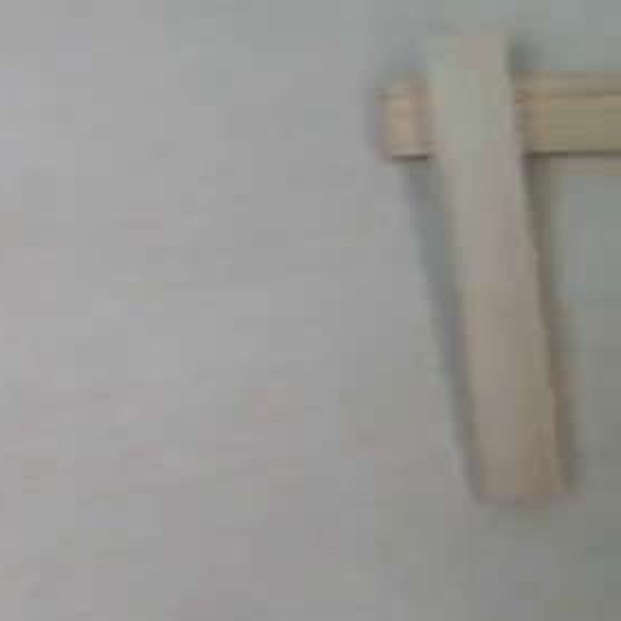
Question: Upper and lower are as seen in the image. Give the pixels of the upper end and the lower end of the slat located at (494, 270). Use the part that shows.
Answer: (459, 33) and (527, 497)

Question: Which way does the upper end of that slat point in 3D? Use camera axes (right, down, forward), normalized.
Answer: [-0.16, -0.98, 0.08]

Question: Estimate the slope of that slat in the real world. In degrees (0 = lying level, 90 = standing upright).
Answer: 1 degree

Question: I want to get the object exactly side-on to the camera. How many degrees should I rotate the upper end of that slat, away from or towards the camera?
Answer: turn it 5 degrees towards the camera

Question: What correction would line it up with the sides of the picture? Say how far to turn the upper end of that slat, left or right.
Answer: turn it 8 degrees right

